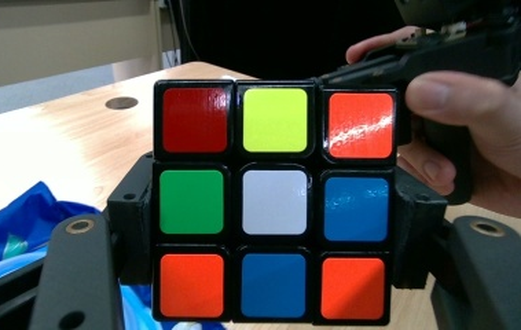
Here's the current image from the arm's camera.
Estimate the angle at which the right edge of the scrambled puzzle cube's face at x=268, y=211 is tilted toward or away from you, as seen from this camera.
6° away from me.

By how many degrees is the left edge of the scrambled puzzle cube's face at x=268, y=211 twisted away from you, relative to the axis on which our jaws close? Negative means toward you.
1

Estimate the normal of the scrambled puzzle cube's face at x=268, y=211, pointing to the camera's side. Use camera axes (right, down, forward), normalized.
[0.09, -0.01, -1.00]

